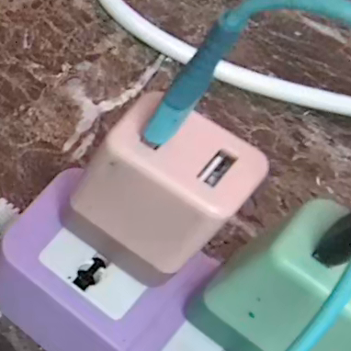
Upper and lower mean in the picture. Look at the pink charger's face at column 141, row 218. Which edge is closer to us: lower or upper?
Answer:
upper
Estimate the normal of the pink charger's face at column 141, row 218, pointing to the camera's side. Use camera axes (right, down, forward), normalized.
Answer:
(-0.42, 0.63, -0.66)
